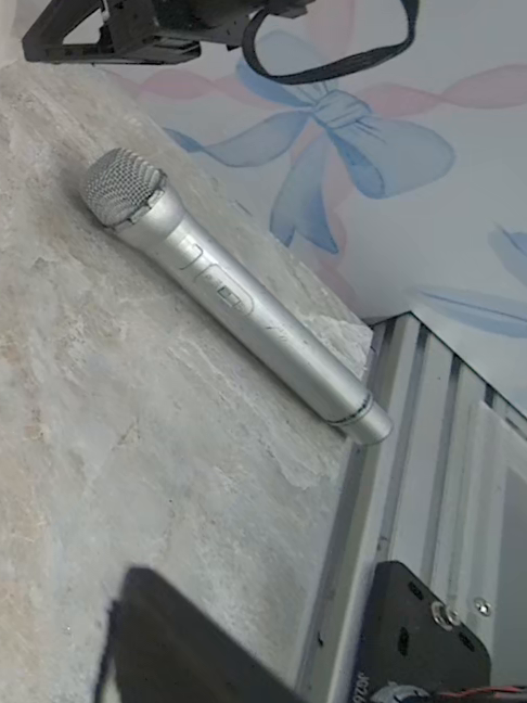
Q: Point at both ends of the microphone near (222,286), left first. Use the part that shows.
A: (93,163) and (381,439)
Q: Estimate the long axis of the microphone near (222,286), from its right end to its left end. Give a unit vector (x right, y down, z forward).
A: (-0.59, -0.62, -0.52)
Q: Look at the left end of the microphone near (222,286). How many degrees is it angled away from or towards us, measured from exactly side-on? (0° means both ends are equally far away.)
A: towards by 28°
